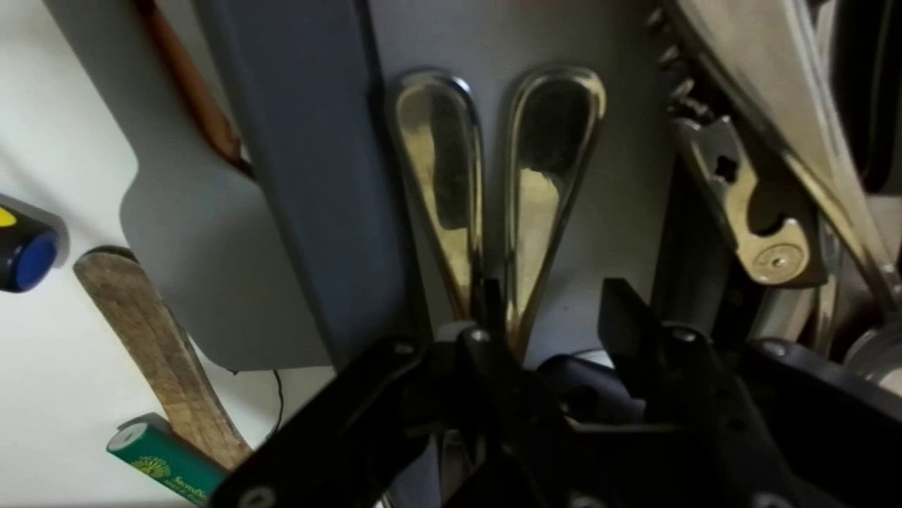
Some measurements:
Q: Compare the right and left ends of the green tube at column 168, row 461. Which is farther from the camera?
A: The right end.
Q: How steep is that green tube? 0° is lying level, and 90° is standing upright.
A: 1°.
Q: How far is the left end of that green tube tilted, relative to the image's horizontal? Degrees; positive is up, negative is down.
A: 31
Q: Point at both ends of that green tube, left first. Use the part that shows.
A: column 117, row 431 and column 216, row 490
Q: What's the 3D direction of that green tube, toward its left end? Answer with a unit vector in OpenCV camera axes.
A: x=-0.51, y=-0.69, z=-0.52
